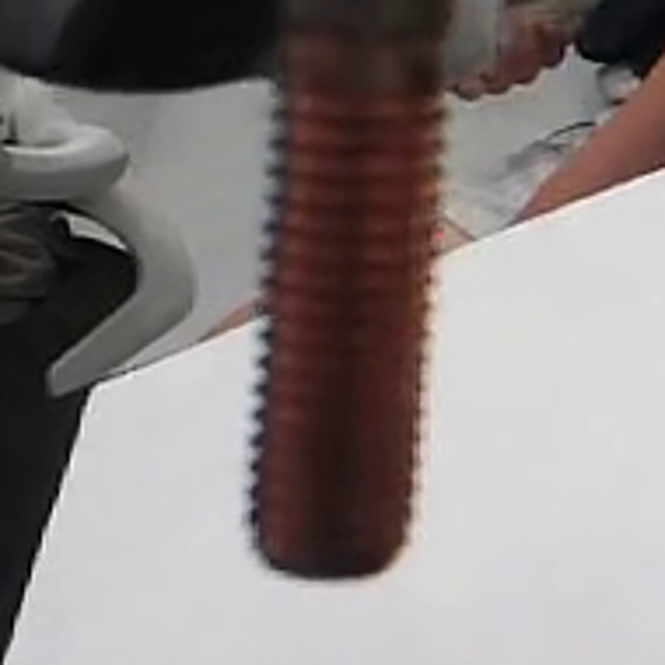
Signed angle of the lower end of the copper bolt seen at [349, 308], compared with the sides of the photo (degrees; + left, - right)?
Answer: 7
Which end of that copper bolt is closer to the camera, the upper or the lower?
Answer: Upper.
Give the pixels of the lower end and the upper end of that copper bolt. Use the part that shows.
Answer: [316, 579] and [382, 33]
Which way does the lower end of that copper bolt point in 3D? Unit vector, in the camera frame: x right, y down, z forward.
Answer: x=-0.12, y=0.96, z=0.27
